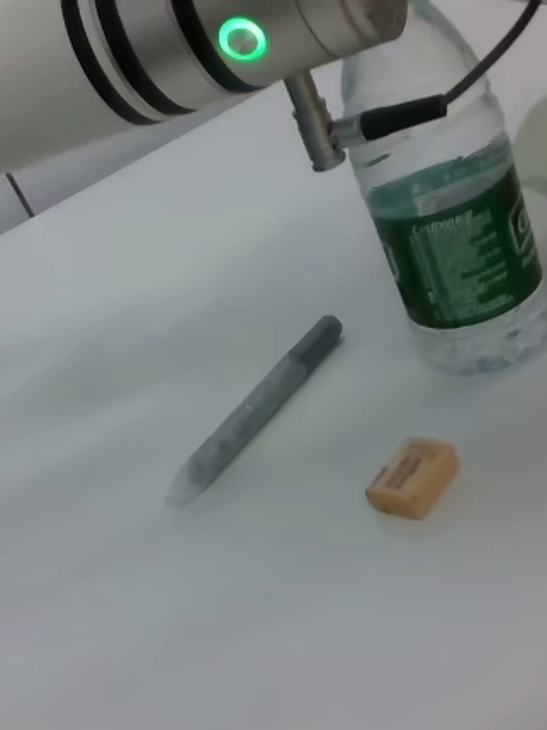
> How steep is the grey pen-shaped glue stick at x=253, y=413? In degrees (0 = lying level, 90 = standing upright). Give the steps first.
Ends: upper x=340, y=320; lower x=167, y=505
Axis, lower to upper (right, down, forward): (0.59, -0.62, 0.51)
Up: (-0.36, -0.79, -0.50)
Result: 1°
